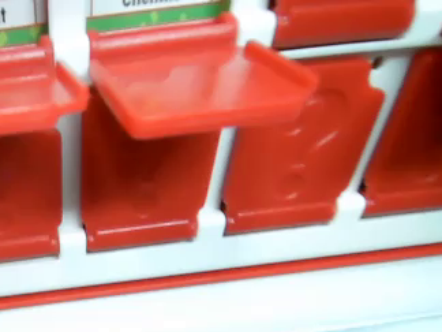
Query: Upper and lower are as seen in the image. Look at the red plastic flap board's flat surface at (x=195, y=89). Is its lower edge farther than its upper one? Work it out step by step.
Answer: Normal (right, down, forward): [0.16, -0.88, -0.44]
Result: No
